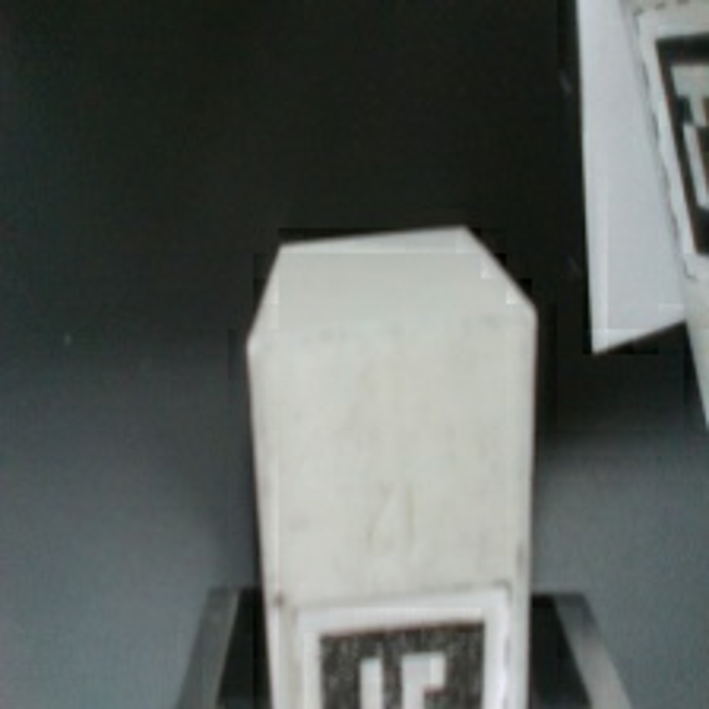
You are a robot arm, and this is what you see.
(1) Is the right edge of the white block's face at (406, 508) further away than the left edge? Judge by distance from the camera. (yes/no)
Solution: Yes.
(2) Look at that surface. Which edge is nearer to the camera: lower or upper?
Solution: Upper.
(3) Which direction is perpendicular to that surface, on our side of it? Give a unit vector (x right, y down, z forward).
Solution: [0.08, 0.29, -0.95]
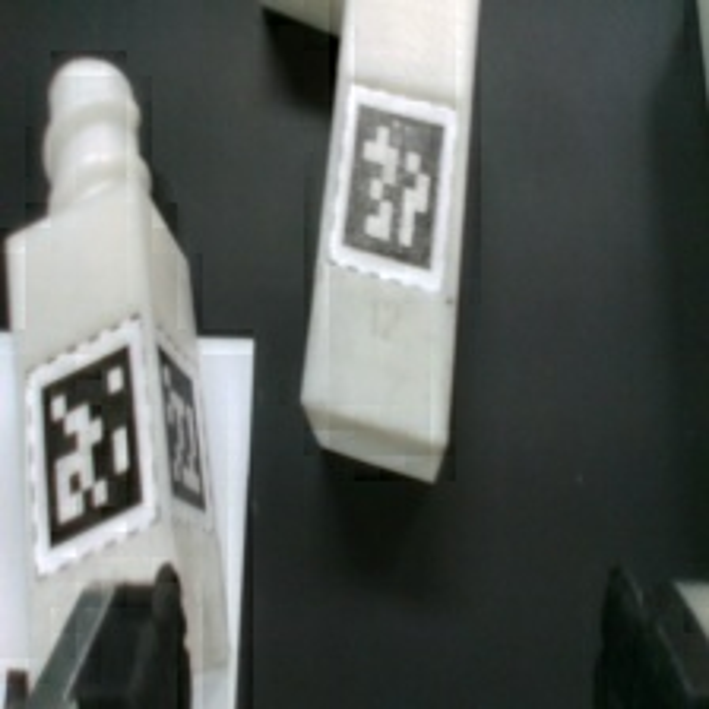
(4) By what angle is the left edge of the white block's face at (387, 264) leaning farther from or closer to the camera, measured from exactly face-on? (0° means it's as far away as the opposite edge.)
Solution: 0 deg.
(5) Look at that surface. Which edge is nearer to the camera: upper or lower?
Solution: Lower.
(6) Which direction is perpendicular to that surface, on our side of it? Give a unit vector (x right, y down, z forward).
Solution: [-0.07, -0.29, -0.96]
